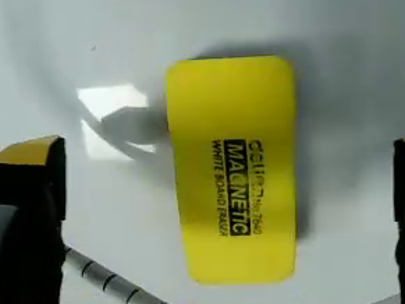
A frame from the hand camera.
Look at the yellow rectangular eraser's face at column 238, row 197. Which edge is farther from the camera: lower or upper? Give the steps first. Normal (right, down, forward): (-0.13, 0.30, -0.95)
Result: lower
